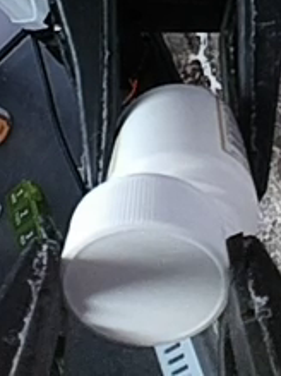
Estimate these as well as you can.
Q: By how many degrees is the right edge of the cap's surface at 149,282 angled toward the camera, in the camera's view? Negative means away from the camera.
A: 1
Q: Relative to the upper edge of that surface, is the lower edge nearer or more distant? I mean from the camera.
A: More distant.
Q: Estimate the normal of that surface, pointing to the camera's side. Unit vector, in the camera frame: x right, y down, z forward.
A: [-0.03, 0.53, -0.85]
